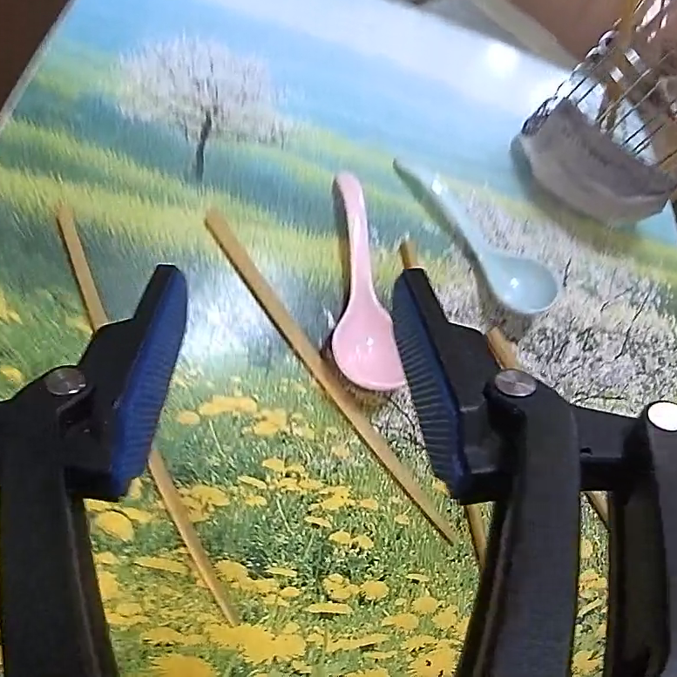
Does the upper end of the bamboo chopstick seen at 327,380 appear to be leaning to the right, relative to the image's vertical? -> no
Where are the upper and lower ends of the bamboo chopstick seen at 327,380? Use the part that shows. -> 208,210 and 454,540
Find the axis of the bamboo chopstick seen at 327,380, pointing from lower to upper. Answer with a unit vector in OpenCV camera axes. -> x=-0.59, y=-0.81, z=0.01
